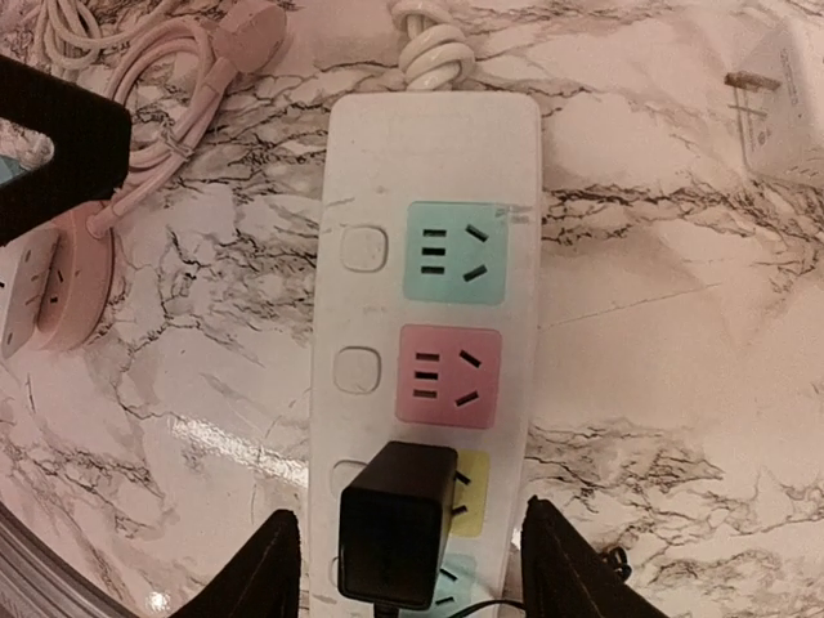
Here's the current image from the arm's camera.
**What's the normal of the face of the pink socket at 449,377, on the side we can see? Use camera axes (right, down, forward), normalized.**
x=-0.15, y=0.00, z=-0.99

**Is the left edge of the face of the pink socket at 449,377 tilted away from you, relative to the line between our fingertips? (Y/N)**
Y

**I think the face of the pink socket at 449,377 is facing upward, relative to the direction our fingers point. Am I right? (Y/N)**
Y

